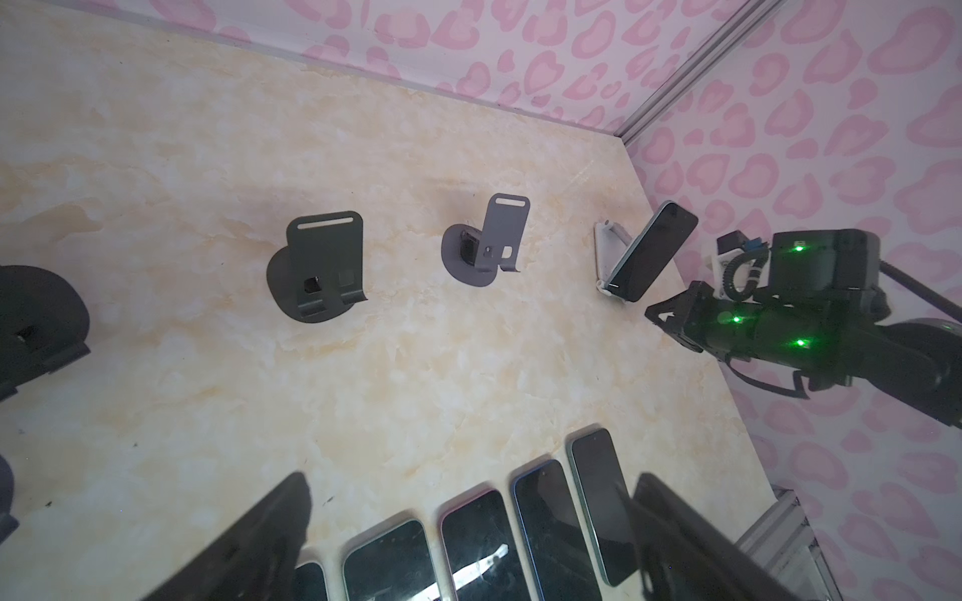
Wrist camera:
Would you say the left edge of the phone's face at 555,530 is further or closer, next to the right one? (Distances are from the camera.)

Closer.

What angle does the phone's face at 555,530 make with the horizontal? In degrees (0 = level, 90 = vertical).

2°.

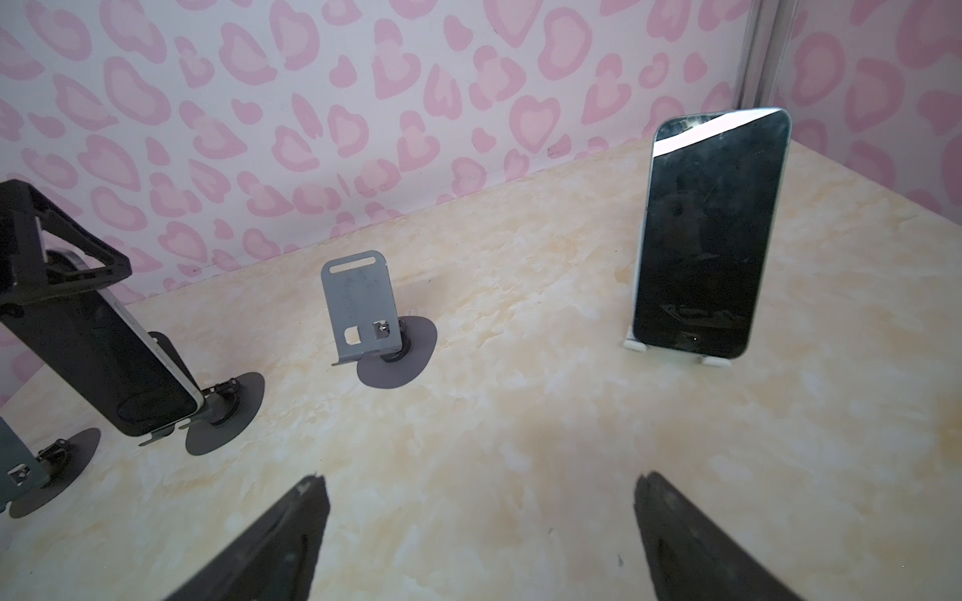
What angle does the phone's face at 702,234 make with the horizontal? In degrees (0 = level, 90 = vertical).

56°.

